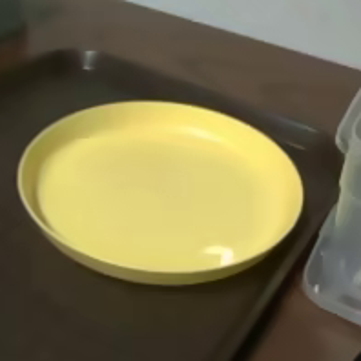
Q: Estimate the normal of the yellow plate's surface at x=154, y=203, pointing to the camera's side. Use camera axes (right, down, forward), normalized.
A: [0.07, -0.78, -0.62]
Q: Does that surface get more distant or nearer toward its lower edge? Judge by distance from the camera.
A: nearer
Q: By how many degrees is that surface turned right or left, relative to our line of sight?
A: right by 4°
